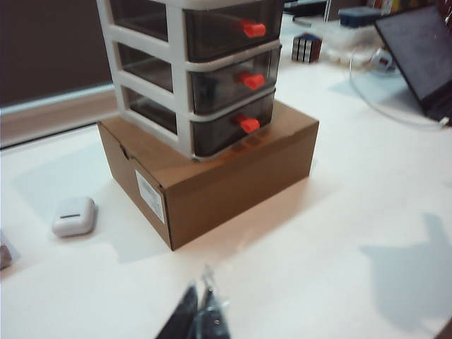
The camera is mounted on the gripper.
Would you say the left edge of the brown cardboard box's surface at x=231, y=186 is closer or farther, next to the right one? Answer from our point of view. closer
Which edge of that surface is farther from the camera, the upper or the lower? the lower edge
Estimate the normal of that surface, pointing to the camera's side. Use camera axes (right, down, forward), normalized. (0.61, 0.42, -0.67)
